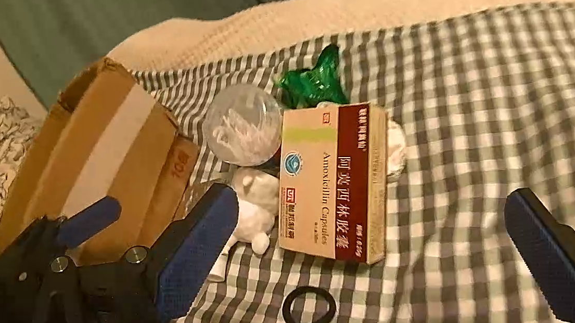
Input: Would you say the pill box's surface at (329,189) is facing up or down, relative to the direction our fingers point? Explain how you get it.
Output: Normal (right, down, forward): [-0.64, -0.08, -0.77]
Fingers: [0.24, -0.45, 0.86]
Result: up
